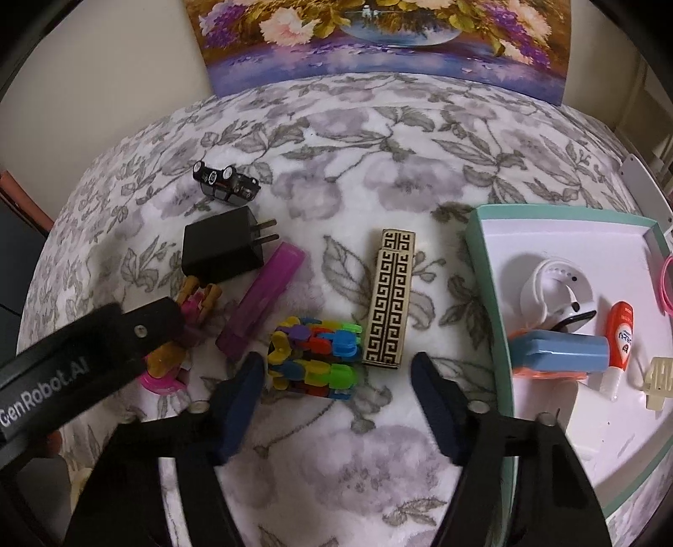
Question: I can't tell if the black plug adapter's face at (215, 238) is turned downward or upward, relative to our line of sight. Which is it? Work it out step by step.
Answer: Normal (right, down, forward): (-0.04, -0.44, -0.90)
Result: Up.

